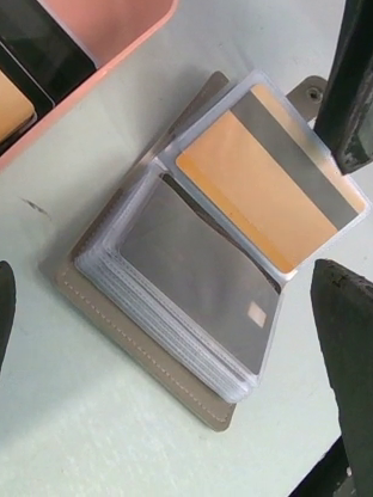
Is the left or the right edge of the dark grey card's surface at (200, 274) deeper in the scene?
the right edge
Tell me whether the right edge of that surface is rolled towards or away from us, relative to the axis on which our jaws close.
away from us
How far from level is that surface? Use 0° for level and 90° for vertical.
5°
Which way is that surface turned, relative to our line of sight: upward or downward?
upward
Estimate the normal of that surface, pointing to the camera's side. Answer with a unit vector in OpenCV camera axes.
x=0.64, y=-0.31, z=-0.71
